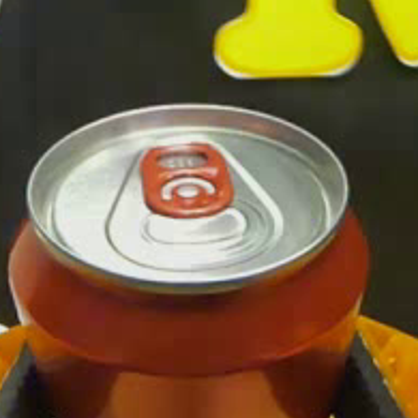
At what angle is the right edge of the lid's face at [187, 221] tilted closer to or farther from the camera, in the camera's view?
3° closer
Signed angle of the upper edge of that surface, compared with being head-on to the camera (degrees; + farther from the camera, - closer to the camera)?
44
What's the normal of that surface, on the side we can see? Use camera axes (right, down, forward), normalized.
[-0.02, -0.70, -0.71]
